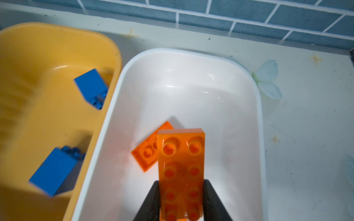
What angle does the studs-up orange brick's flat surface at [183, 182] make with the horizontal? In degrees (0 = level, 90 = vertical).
23 deg
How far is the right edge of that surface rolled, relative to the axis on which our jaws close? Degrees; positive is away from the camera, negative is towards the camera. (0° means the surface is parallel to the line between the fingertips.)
3
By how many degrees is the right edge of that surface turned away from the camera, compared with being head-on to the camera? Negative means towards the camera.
6
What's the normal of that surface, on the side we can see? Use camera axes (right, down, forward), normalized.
[0.04, 0.06, -1.00]
